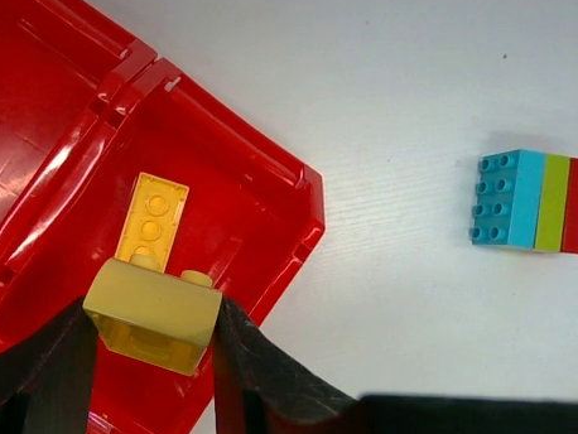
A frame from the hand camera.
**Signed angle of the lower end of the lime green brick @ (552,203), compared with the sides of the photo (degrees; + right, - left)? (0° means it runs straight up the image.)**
-6

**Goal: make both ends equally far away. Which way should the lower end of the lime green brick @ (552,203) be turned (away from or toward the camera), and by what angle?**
turn it 8 degrees away from the camera

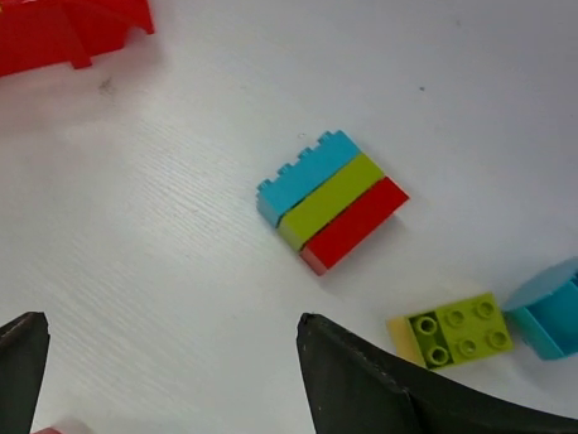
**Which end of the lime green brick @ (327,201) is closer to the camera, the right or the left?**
left

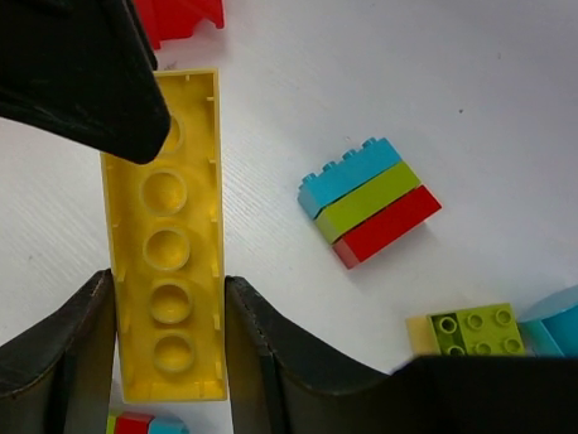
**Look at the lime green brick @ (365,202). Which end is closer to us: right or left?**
left

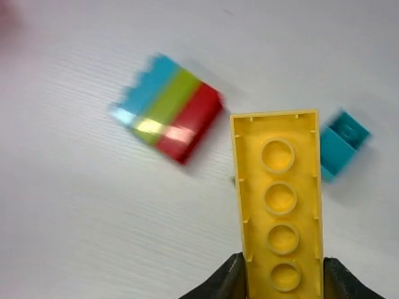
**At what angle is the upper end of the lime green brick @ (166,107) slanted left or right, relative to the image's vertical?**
39 degrees right

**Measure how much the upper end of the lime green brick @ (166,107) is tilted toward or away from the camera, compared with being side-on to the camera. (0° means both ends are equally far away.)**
7 degrees away

